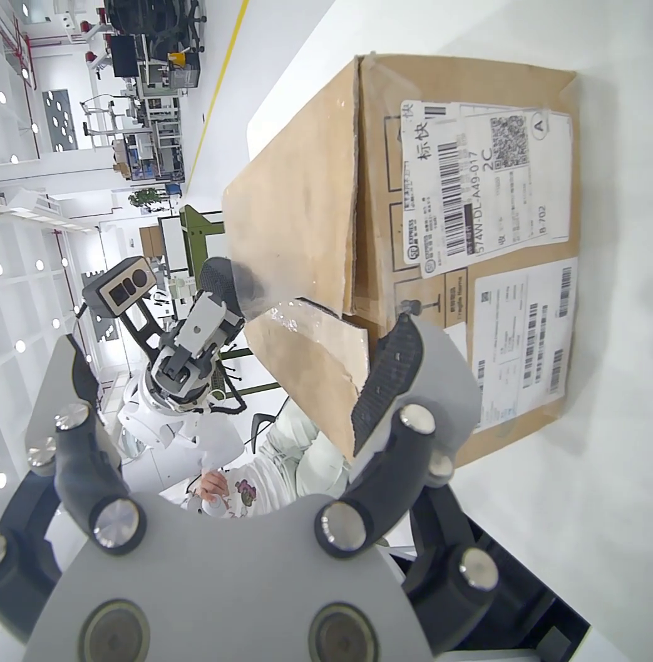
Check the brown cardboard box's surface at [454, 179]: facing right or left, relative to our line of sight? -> right
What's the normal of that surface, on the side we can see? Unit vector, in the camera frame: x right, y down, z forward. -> x=0.47, y=0.26, z=-0.85
